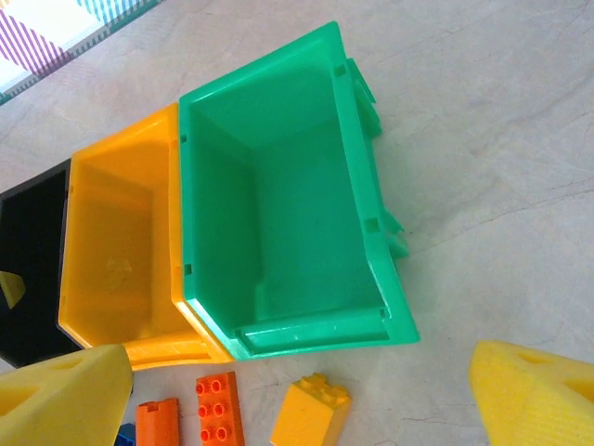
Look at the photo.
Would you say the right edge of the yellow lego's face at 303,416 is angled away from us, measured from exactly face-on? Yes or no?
No
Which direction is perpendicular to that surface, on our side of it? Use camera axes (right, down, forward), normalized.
[-0.46, -0.26, -0.85]
